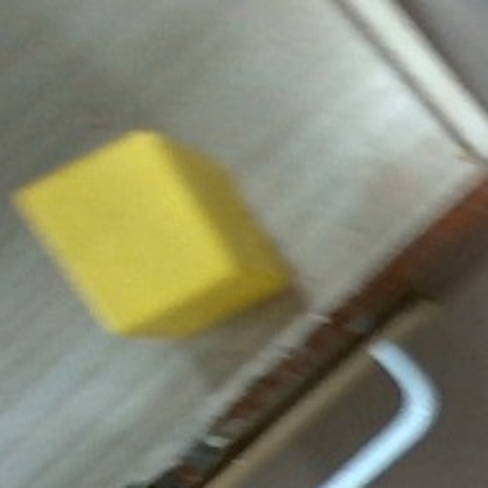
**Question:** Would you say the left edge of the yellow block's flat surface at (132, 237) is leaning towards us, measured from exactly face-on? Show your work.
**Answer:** Normal (right, down, forward): (-0.40, -0.10, -0.91)
Result: No.

